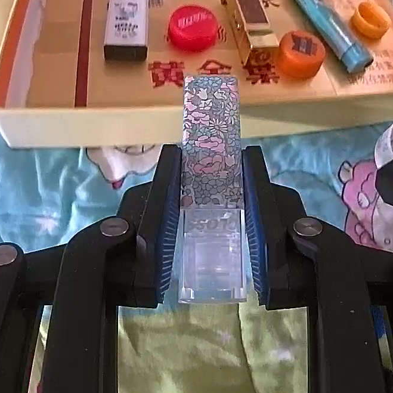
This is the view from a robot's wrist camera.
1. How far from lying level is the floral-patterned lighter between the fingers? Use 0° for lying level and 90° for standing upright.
12°
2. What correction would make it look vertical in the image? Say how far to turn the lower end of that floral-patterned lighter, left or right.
turn it 1° left
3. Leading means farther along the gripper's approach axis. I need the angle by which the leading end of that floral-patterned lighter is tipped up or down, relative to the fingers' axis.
44° up
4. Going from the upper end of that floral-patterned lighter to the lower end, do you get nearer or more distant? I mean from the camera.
nearer
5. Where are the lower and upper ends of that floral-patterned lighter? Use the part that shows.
(213,302) and (209,75)
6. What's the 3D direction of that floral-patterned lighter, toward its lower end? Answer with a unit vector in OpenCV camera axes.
x=0.00, y=0.98, z=-0.17
